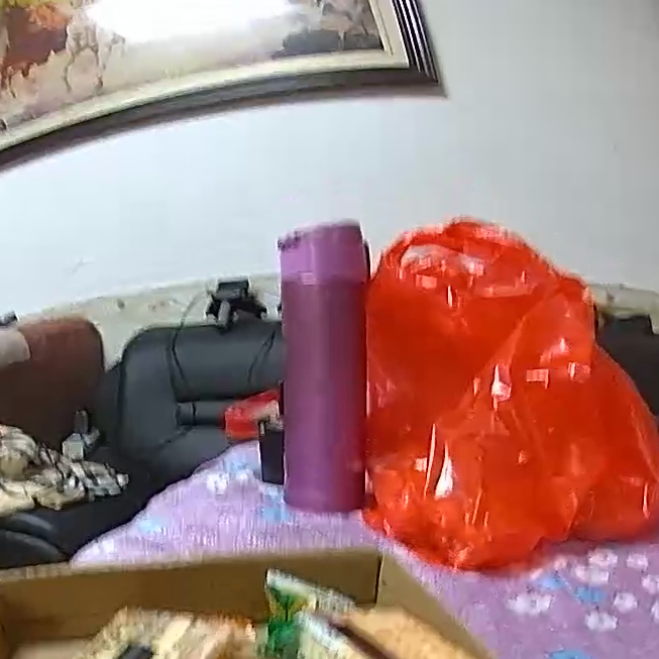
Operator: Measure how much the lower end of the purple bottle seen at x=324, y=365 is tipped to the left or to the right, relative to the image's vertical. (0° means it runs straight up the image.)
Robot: Left by 2 degrees
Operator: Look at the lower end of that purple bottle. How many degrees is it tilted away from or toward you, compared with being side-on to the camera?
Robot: Toward by 3 degrees
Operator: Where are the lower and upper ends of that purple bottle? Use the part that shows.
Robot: x=317, y=511 and x=325, y=220
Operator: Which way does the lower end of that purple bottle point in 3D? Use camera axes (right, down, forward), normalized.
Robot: x=-0.05, y=0.99, z=-0.10
